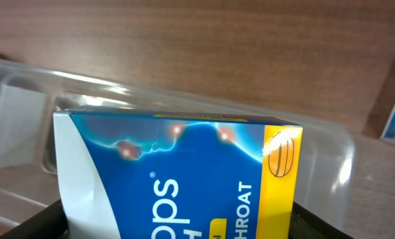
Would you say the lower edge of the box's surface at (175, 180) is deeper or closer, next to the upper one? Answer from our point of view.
deeper
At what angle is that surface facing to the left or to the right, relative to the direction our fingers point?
1 deg right
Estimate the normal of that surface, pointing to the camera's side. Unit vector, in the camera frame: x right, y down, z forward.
(0.08, 0.09, -0.99)
